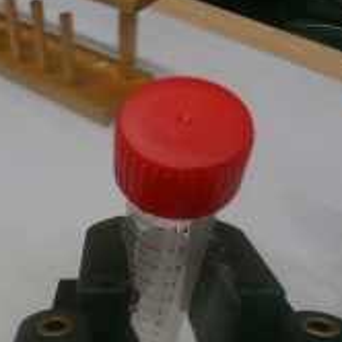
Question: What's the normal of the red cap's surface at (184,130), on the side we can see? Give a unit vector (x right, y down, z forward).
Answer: [0.10, -0.65, -0.75]

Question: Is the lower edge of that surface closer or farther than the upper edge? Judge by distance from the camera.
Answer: Closer

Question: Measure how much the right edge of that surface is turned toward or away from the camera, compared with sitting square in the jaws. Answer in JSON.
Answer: {"direction": "none", "degrees": 0}

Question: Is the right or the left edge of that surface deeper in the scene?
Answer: Right

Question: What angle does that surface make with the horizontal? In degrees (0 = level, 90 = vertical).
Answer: 7°

